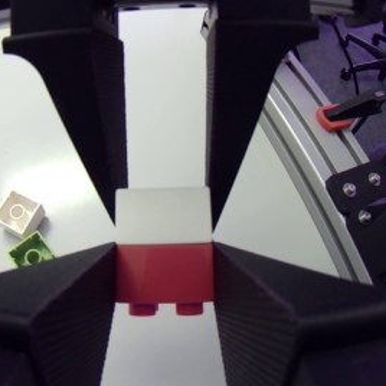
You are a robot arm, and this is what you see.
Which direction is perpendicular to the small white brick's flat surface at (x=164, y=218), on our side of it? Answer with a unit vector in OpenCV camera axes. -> (0.06, -0.24, -0.97)
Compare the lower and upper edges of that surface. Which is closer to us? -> The lower edge.
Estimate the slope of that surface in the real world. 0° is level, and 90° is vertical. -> 16°.
